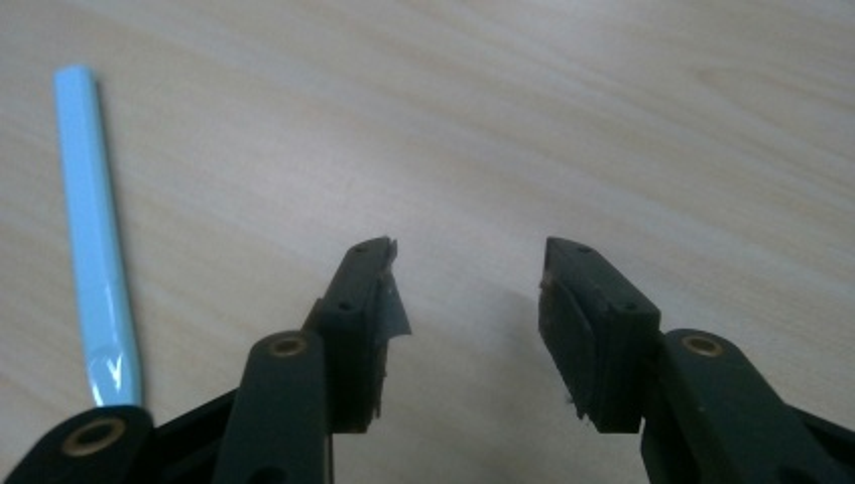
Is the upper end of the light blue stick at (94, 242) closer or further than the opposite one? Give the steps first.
Ends: upper (69, 64); lower (117, 410)
Axis, lower to upper (right, down, forward): (-0.34, -0.90, 0.28)
Result: Further.
